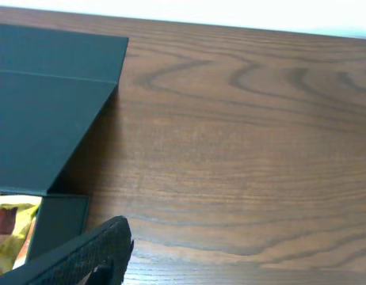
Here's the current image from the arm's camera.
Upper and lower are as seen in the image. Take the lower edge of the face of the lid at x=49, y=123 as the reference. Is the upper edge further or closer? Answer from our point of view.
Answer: further
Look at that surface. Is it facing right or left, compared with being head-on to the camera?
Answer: left
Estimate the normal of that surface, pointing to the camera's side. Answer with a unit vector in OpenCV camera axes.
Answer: x=-0.13, y=-0.66, z=-0.74
